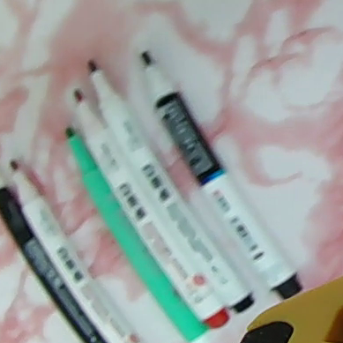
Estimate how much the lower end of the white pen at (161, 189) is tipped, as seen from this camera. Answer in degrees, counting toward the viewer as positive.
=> 8
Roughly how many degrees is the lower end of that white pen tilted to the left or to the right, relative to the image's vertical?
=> right by 33°
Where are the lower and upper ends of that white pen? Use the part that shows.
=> (248, 308) and (90, 61)
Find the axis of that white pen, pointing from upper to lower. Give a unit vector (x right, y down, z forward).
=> x=0.53, y=0.83, z=-0.15
